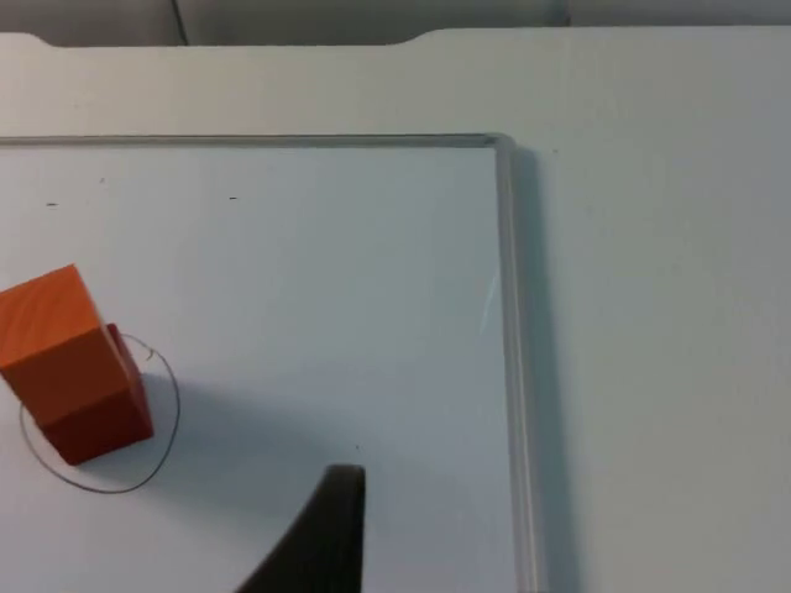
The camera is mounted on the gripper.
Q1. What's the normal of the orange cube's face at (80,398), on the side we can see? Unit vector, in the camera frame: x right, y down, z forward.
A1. x=0.45, y=0.68, z=-0.58

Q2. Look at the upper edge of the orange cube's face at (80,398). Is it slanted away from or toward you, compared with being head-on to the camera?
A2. Toward.

